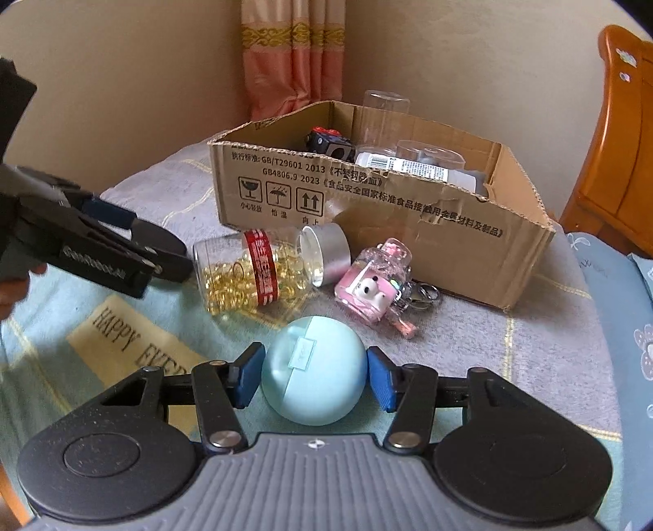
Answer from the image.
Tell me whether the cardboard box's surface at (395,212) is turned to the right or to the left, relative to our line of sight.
left

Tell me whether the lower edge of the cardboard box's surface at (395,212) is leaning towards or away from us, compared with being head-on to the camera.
away

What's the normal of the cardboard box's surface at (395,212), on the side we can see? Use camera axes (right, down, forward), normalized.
x=-0.36, y=0.58, z=-0.73

